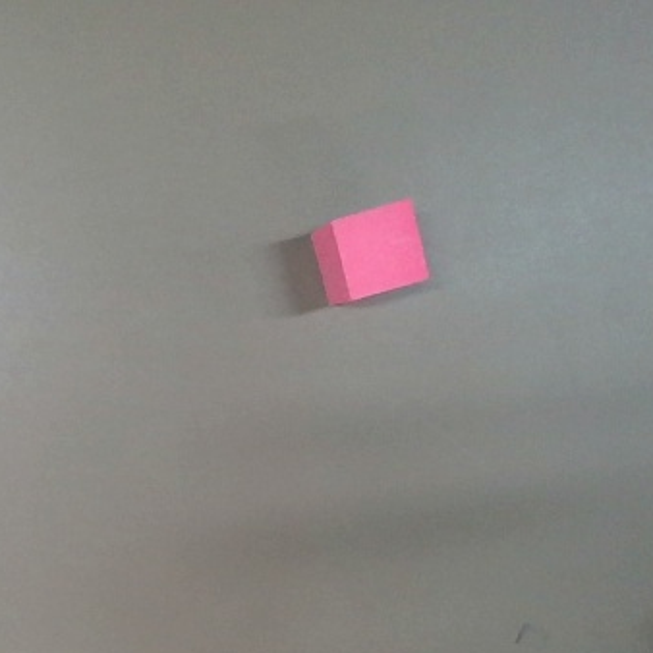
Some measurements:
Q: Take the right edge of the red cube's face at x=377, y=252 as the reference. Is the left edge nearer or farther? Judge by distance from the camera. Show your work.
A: Normal (right, down, forward): (0.25, -0.01, -0.97)
Result: Nearer
